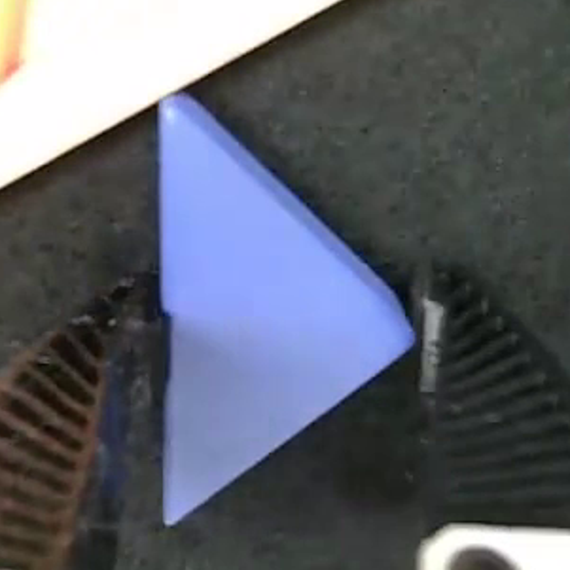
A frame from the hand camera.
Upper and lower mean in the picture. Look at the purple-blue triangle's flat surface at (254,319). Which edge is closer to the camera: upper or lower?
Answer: The upper edge
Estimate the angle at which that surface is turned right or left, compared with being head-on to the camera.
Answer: Right by 5 deg
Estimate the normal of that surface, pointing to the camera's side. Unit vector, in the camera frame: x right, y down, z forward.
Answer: [0.10, 0.49, -0.87]
